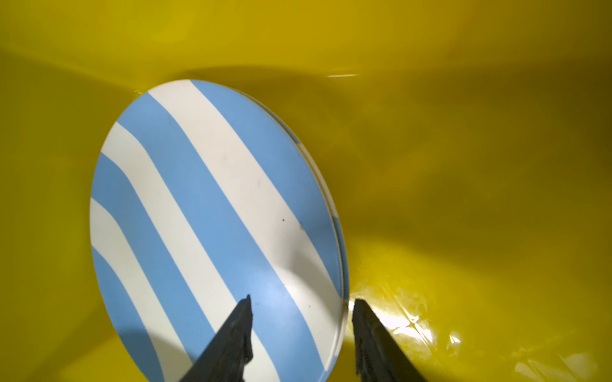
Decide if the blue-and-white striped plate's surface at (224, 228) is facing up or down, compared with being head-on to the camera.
Down
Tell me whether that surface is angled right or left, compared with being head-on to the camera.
Left
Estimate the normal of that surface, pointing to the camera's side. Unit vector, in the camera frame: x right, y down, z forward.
x=-0.36, y=0.10, z=-0.93
